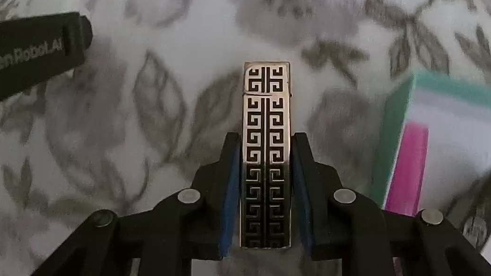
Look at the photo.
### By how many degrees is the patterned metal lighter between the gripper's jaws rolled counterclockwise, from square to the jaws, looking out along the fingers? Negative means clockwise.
-3

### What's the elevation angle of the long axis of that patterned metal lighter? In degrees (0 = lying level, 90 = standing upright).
3 degrees

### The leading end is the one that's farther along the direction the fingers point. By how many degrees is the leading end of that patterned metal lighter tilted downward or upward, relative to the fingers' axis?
Up by 49 degrees

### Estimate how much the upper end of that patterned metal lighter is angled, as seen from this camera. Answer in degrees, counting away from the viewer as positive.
9

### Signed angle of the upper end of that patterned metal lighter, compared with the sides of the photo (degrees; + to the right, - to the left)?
2

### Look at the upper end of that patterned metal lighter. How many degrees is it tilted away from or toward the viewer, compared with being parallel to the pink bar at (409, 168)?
Away by 4 degrees

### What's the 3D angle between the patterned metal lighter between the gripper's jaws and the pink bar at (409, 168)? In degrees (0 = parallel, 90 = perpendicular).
14 degrees

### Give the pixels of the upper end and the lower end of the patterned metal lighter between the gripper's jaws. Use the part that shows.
(269, 61) and (262, 249)

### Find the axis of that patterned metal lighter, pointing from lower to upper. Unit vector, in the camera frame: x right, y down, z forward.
[0.06, -0.98, 0.20]

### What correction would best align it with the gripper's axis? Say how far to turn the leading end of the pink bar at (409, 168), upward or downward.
Turn it down by 53 degrees

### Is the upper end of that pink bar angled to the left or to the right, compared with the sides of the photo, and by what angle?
Right by 10 degrees

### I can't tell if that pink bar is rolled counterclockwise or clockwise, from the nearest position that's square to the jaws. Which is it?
CW

